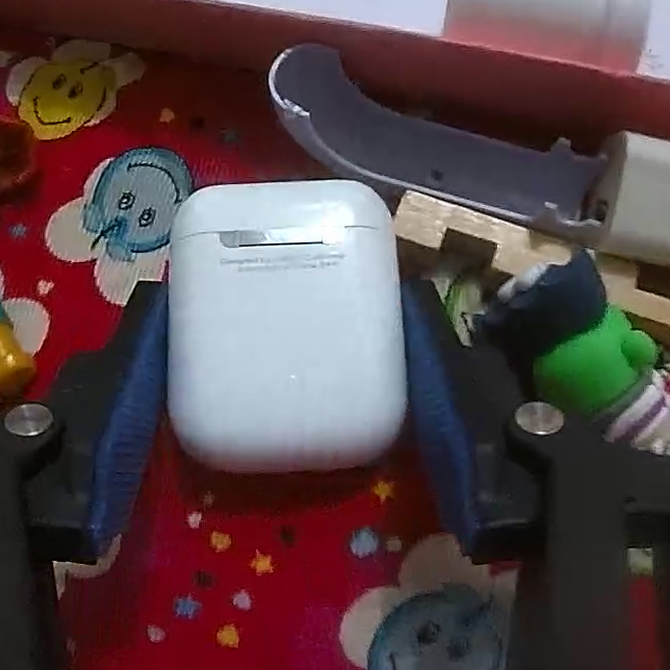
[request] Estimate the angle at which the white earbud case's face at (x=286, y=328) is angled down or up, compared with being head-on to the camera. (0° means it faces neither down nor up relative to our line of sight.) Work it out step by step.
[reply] Normal (right, down, forward): (0.03, -0.15, -0.99)
Result: 9 degrees up
